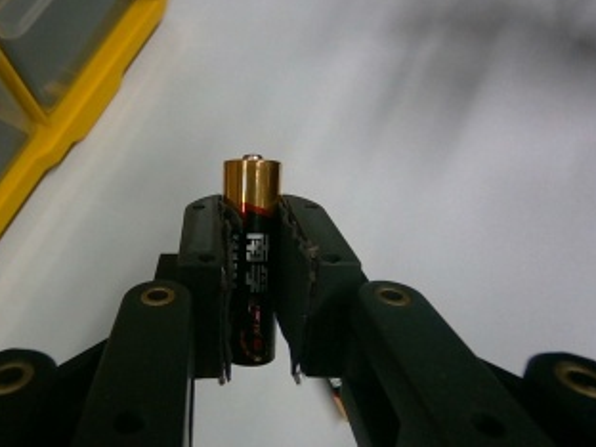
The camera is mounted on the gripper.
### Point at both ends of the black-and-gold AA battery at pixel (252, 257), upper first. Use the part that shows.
(254, 155) and (250, 364)

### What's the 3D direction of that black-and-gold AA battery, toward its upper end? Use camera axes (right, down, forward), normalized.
[0.02, -1.00, -0.01]

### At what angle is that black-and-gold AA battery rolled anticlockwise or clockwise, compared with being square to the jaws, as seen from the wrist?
Clockwise by 1°

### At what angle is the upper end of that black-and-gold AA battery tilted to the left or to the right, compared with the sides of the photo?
Right by 1°

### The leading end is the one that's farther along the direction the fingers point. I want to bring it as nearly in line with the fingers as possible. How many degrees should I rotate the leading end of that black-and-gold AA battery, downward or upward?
Turn it down by 73°

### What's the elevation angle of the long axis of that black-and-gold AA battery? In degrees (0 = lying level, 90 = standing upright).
21°

